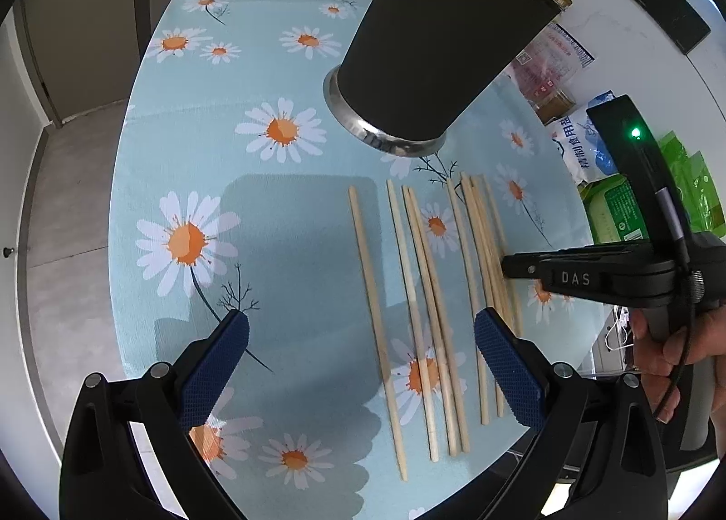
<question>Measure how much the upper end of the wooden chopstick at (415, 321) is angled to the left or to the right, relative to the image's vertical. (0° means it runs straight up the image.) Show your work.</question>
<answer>Ends: upper (389, 179); lower (435, 461)
Result: 9° left</answer>
